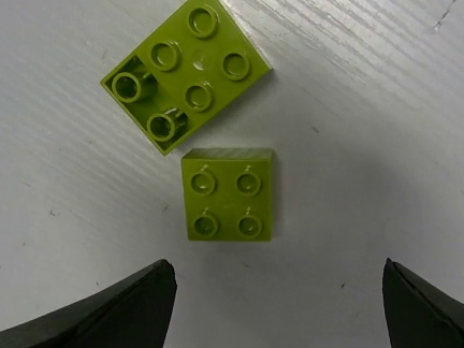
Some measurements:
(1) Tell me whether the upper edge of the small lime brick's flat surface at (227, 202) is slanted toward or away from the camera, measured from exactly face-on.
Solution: Toward the camera
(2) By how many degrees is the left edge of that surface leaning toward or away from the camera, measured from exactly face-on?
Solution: Away from the camera by 10 degrees
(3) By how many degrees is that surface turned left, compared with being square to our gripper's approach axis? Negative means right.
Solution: 0
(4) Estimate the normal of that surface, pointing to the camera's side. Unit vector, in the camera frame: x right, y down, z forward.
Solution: (-0.15, 0.28, -0.95)
